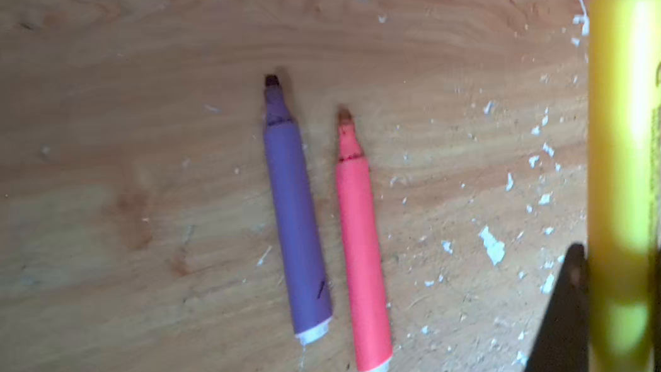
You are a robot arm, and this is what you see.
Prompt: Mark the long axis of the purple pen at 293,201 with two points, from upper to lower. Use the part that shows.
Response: 271,74 and 316,340

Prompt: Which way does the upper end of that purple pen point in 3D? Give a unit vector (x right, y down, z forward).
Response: x=-0.25, y=-0.97, z=0.04

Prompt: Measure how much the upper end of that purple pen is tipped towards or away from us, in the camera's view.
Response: 2° away

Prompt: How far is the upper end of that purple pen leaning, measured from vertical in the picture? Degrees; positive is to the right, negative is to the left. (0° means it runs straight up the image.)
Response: -9

